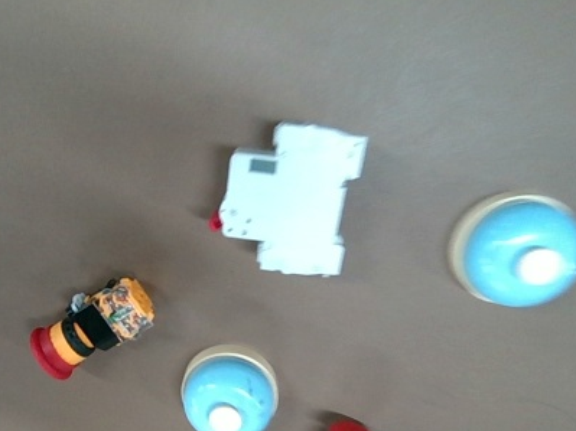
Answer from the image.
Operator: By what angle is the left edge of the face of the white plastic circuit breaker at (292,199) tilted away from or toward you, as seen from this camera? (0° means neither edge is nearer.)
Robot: toward me by 2 degrees
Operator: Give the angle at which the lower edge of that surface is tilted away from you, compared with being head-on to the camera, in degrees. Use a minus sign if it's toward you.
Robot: 10
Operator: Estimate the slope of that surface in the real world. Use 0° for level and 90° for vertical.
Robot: 1 degree
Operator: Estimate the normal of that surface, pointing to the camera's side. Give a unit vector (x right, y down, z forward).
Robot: x=0.03, y=0.21, z=-0.98
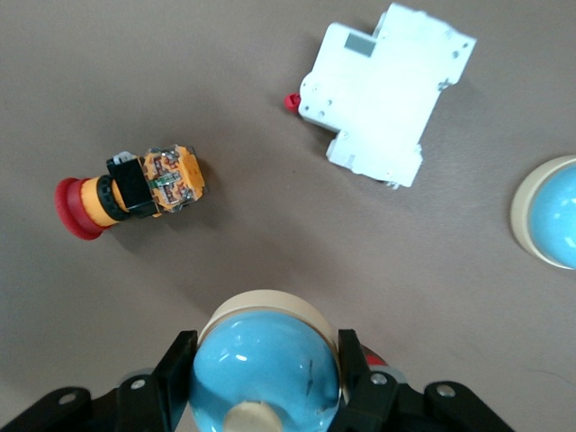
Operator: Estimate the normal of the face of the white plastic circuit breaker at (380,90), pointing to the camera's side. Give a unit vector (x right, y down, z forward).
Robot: x=-0.09, y=0.19, z=-0.98
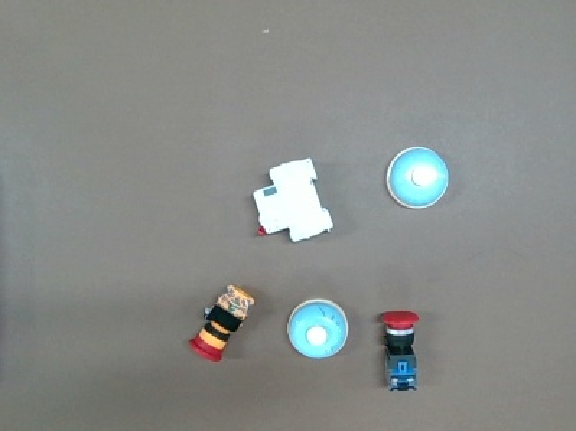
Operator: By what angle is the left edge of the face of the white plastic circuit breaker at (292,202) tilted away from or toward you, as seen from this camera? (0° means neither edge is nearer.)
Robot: away from me by 5 degrees
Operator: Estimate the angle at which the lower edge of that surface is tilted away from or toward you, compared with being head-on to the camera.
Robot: toward me by 1 degree
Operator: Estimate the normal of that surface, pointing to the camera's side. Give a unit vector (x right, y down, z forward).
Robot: x=-0.09, y=0.01, z=-1.00
